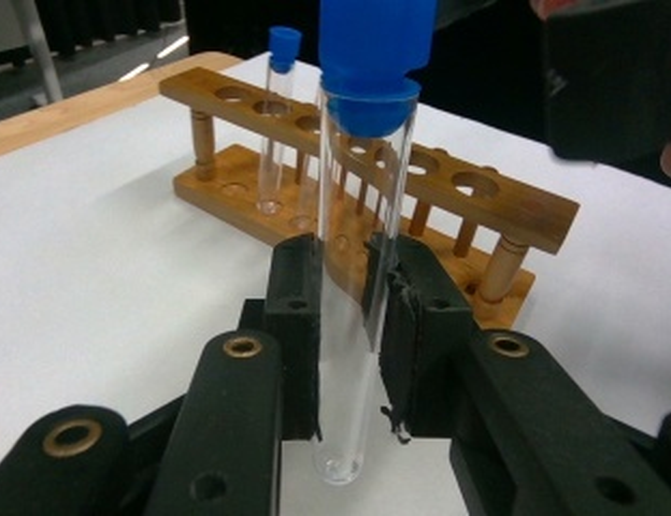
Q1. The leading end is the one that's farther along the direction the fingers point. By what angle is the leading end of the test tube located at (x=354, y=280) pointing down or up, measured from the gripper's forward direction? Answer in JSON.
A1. {"direction": "down", "degrees": 75}

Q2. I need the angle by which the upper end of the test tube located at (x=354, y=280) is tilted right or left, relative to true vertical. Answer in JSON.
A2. {"direction": "left", "degrees": 5}

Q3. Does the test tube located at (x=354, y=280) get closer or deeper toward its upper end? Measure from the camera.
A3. closer

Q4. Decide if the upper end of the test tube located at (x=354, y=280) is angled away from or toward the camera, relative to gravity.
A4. away

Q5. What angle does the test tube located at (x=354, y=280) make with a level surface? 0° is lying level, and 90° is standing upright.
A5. 79 degrees

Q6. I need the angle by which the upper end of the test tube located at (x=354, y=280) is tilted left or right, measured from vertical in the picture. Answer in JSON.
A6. {"direction": "right", "degrees": 4}

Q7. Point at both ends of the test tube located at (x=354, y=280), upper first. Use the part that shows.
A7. (x=368, y=82) and (x=338, y=485)

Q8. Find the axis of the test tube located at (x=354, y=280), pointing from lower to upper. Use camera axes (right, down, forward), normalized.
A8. x=0.04, y=-0.84, z=-0.53

